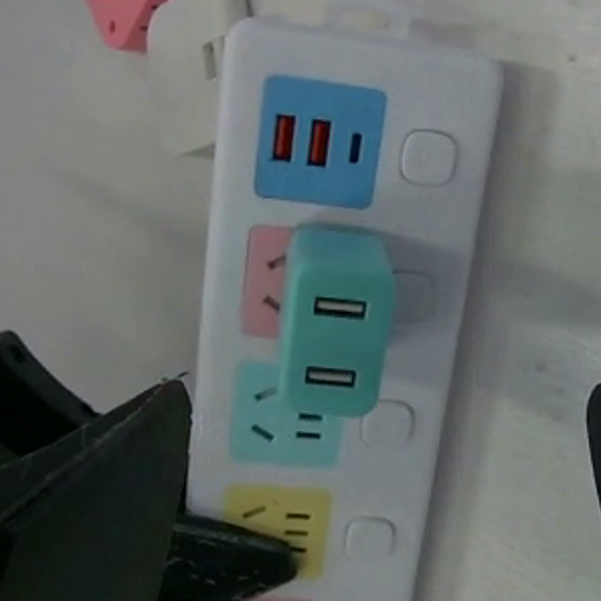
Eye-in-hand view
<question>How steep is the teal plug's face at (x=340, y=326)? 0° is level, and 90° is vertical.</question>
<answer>50 degrees</answer>
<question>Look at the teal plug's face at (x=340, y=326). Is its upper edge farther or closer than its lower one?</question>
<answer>Closer</answer>
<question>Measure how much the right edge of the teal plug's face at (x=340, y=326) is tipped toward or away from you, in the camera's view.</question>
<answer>Away by 3 degrees</answer>
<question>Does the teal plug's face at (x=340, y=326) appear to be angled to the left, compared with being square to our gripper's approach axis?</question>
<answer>No</answer>
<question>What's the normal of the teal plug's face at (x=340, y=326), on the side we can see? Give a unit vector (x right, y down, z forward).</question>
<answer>(0.01, 0.30, -0.95)</answer>
